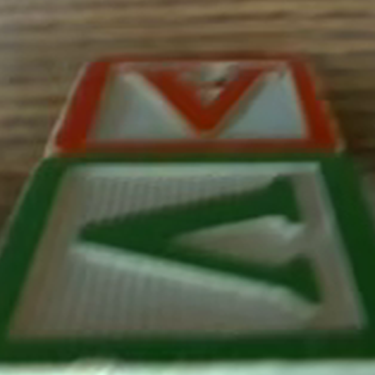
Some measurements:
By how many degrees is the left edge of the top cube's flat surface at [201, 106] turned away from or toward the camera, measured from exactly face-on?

6° away from the camera

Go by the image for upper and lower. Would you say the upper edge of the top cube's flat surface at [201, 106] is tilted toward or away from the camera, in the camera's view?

away from the camera

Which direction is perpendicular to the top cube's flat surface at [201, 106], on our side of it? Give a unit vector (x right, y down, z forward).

(-0.05, -0.87, -0.49)

